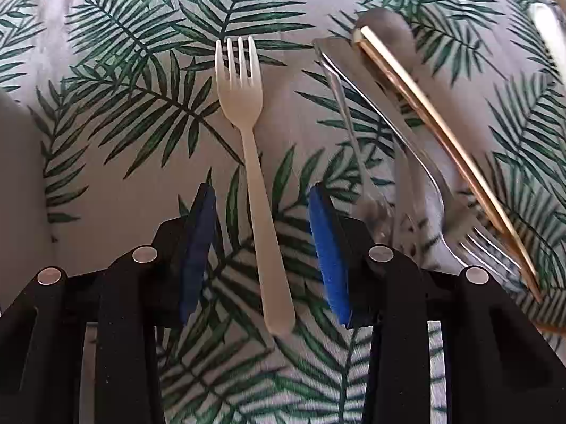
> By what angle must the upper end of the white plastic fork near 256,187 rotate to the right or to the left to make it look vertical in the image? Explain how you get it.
Ends: upper 233,37; lower 282,336
Result: turn it 9 deg to the right
